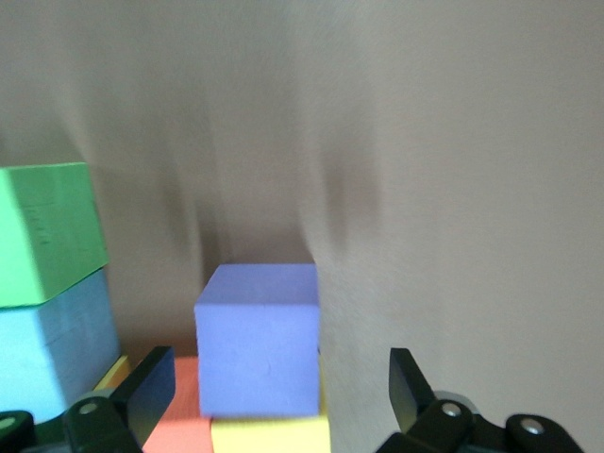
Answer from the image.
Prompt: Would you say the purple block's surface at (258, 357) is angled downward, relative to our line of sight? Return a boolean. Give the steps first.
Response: Normal (right, down, forward): (0.01, 0.21, -0.98)
Result: True

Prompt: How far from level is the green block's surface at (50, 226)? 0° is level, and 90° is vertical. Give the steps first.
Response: Normal (right, down, forward): (0.99, -0.11, -0.03)
Up: (0.01, 0.21, -0.98)
Result: 89°

